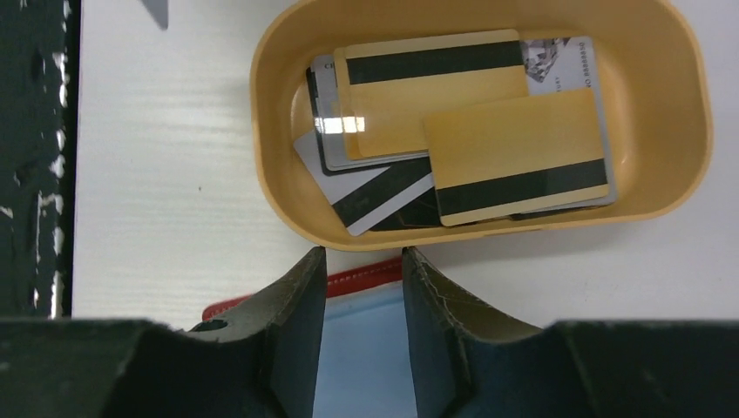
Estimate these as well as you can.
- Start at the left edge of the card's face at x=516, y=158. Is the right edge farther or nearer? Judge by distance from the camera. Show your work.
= Normal (right, down, forward): (0.09, -0.03, -1.00)
Result: farther
